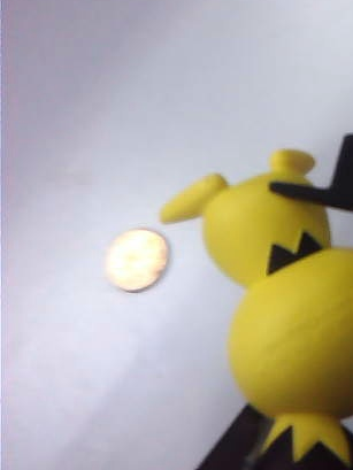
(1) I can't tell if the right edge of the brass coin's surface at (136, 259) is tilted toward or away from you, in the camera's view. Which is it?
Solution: Toward
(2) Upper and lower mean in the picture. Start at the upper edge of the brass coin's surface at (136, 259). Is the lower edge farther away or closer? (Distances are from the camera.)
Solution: Closer
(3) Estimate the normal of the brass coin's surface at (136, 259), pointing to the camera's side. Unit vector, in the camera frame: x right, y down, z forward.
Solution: [-0.54, -0.28, -0.80]
